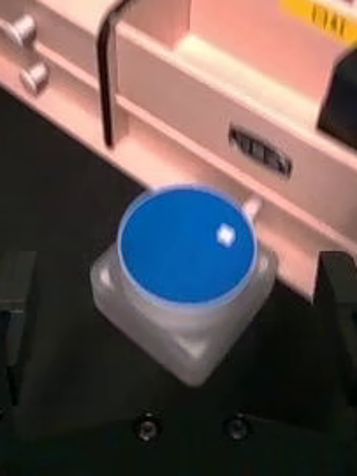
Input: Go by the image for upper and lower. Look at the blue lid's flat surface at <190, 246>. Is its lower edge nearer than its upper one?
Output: yes
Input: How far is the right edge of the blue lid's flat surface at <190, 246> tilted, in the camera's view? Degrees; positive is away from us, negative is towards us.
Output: 1
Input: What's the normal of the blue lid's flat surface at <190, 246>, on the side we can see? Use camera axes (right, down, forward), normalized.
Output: x=0.00, y=-0.51, z=-0.86
